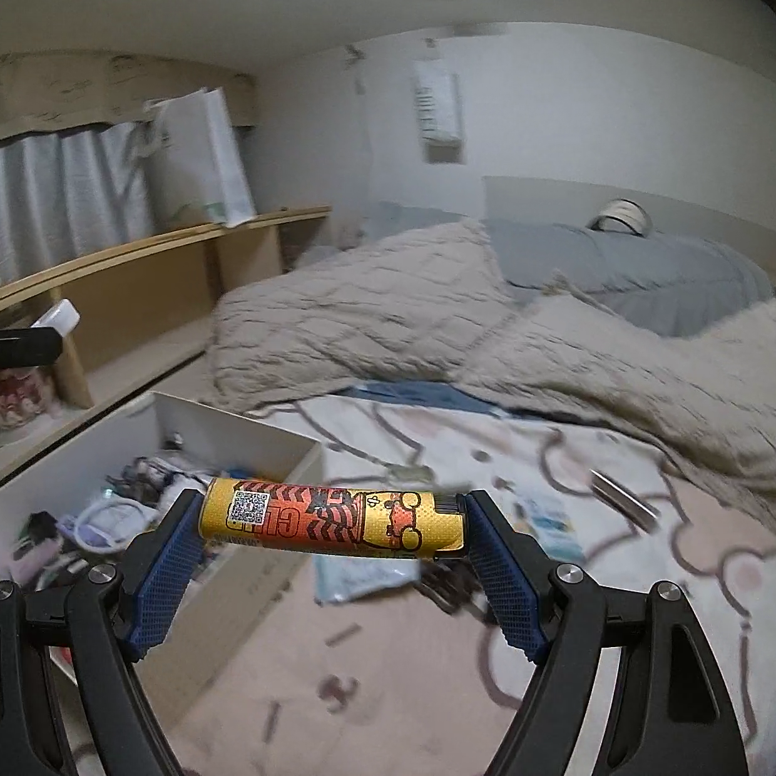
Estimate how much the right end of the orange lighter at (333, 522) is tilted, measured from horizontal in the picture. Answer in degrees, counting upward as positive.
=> -6
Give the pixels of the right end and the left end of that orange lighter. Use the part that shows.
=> (468, 531) and (200, 502)
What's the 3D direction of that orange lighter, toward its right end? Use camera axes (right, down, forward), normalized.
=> (1.00, 0.08, 0.03)
